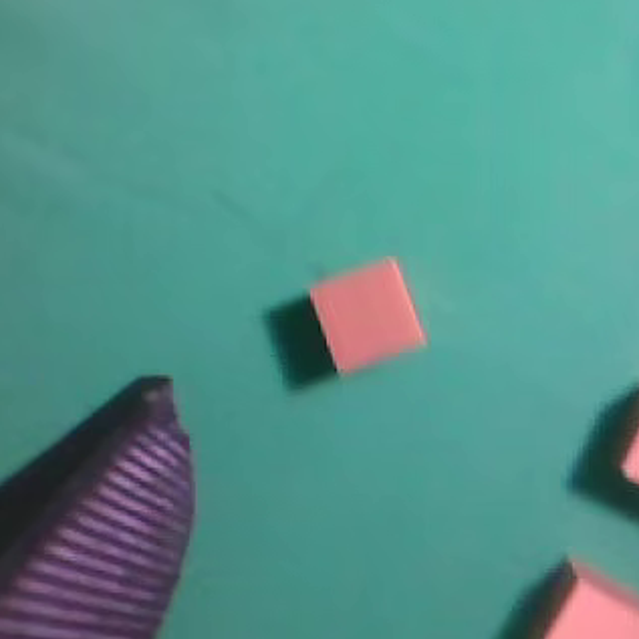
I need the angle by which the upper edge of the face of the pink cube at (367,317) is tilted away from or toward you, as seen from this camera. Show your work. Normal (right, down, forward): x=-0.12, y=-0.02, z=-0.99
Result: Away by 1 deg
